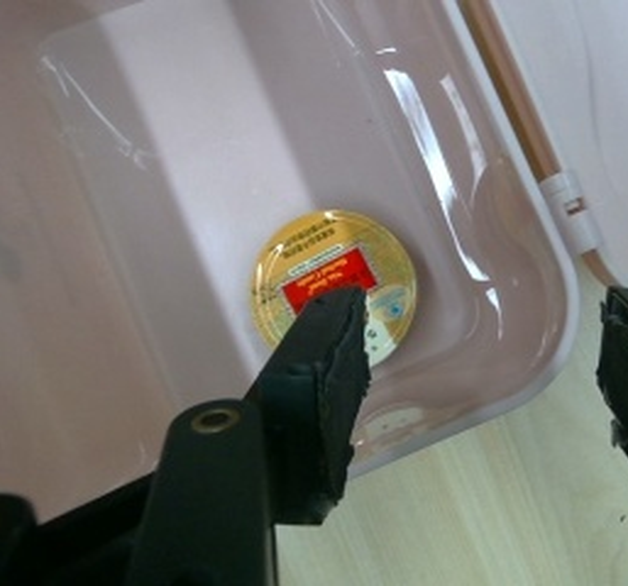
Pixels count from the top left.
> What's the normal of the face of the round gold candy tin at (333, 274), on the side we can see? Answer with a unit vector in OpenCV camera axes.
x=-0.16, y=-0.07, z=-0.98
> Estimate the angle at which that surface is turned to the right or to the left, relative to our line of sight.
Left by 7 deg
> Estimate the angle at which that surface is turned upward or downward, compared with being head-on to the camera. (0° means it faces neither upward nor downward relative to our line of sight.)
Up by 6 deg
